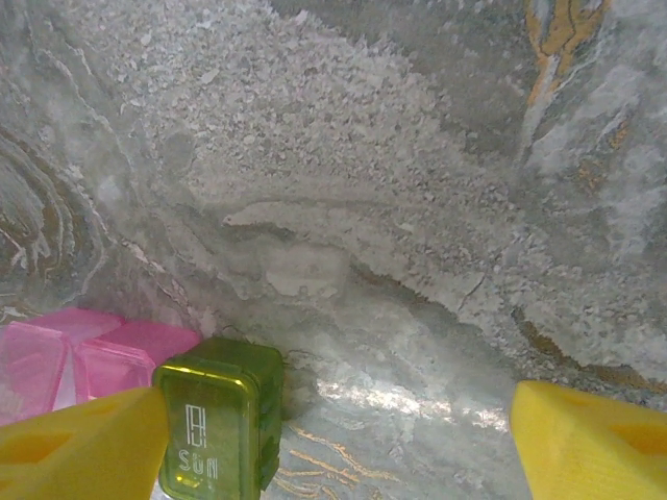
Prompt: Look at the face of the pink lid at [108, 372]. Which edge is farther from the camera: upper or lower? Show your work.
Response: Normal (right, down, forward): (-0.28, 0.12, -0.95)
Result: lower

